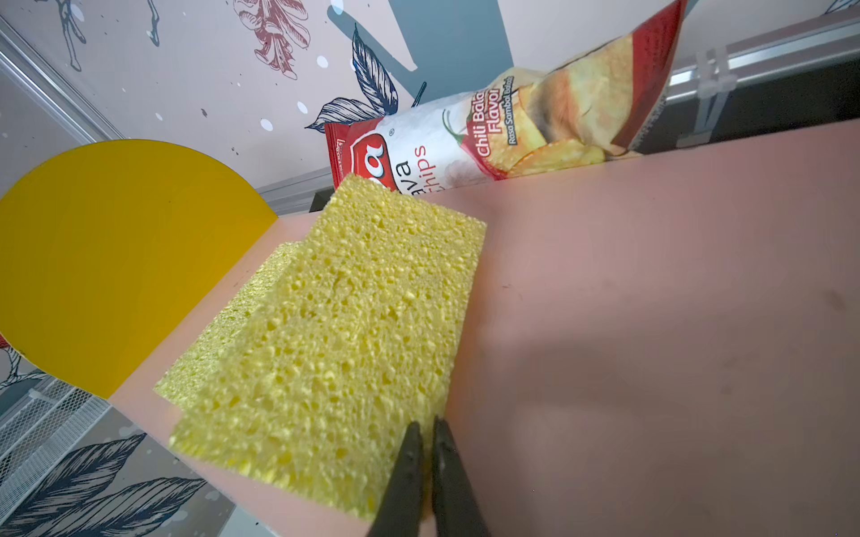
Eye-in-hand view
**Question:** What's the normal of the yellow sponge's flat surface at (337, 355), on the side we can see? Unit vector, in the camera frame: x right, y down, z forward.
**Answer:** (0.29, -0.58, -0.76)

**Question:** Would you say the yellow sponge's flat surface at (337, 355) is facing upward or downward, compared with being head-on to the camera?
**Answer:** Up.

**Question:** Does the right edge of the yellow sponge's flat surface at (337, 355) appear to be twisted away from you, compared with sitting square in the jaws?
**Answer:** Yes.

